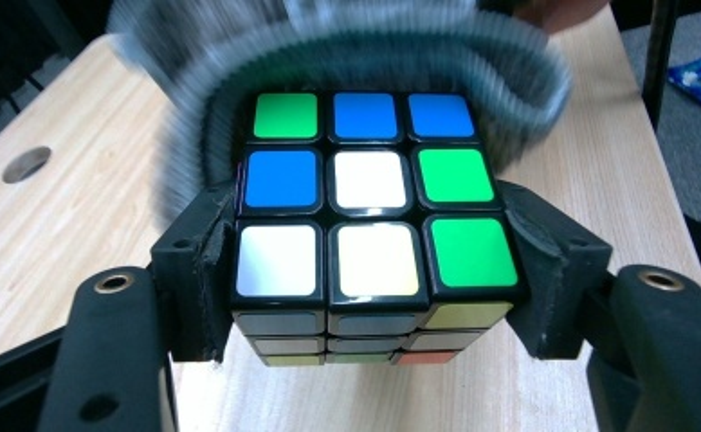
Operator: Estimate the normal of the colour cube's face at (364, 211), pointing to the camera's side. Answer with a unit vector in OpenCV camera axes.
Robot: (0.05, -0.50, -0.86)
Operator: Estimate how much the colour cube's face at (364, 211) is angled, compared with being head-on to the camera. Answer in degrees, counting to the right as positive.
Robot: 6
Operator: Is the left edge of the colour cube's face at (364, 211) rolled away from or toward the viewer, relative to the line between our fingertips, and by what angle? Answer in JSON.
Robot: {"direction": "toward", "degrees": 1}
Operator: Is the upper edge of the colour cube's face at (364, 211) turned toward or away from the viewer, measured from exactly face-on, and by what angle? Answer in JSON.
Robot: {"direction": "away", "degrees": 31}
